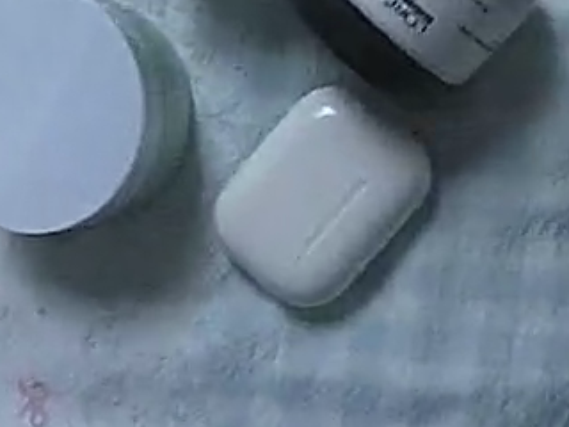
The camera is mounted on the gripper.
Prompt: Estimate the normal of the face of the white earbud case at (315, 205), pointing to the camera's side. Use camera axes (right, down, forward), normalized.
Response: x=-0.20, y=0.10, z=-0.97

